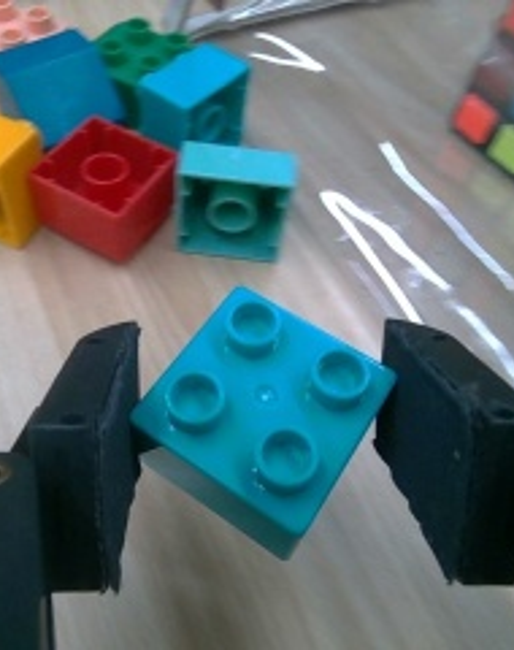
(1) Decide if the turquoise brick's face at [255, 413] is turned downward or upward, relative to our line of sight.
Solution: upward
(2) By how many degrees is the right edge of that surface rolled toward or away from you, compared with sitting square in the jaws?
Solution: 2 deg away from me
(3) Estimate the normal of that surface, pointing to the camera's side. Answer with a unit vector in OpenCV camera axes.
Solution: (0.10, -0.48, -0.87)
